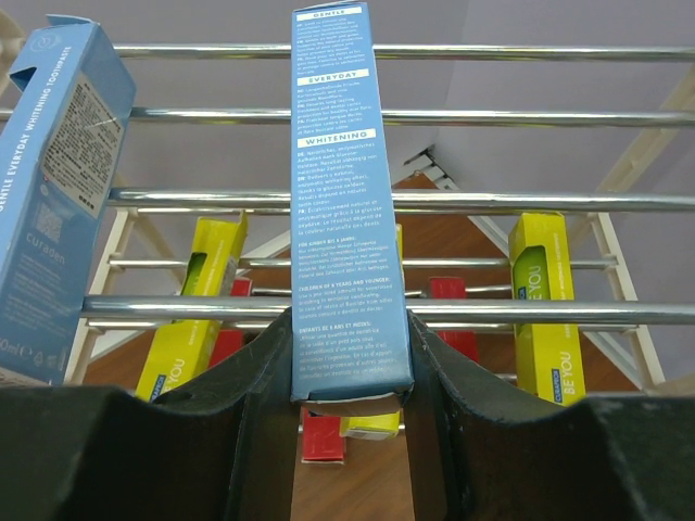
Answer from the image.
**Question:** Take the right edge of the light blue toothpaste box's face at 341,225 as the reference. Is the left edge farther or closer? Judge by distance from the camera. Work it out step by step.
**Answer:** Normal (right, down, forward): x=-0.13, y=-0.41, z=-0.90
Result: farther

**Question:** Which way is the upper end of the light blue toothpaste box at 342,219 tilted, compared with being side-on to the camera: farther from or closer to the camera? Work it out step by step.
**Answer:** Ends: upper 329,3; lower 355,416
Axis, lower to upper (right, down, forward): x=-0.06, y=-0.90, z=0.42
Result: farther from the camera

